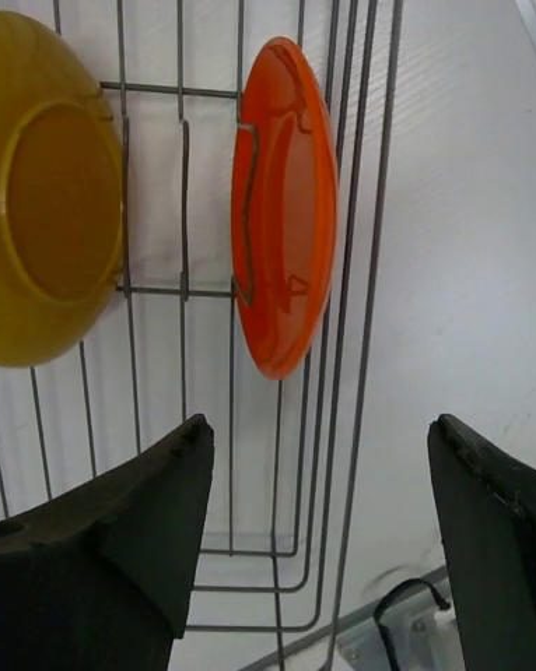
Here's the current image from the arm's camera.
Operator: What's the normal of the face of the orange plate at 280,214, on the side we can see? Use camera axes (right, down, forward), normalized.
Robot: (-0.95, 0.05, -0.31)
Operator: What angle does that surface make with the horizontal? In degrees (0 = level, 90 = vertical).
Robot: 70 degrees.
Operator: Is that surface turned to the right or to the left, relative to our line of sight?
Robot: Left.
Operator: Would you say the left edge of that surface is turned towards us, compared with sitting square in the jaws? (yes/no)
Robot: No.
